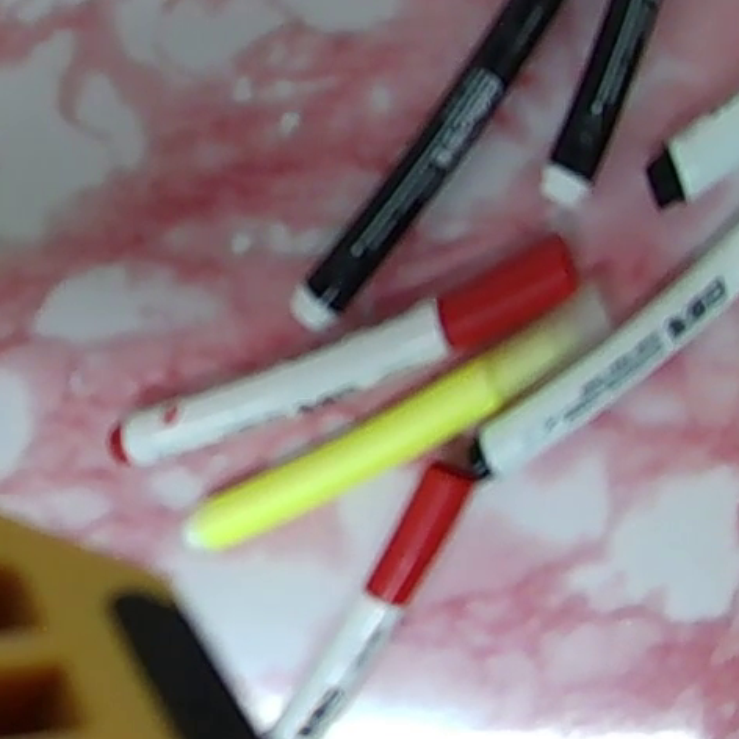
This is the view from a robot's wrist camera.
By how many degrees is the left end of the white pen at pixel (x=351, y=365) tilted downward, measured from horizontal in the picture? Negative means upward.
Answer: 22
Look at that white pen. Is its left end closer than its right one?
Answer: nope
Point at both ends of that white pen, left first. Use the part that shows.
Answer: (x=112, y=447) and (x=574, y=262)
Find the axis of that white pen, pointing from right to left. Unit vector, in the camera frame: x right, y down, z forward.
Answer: [-0.91, 0.30, 0.28]
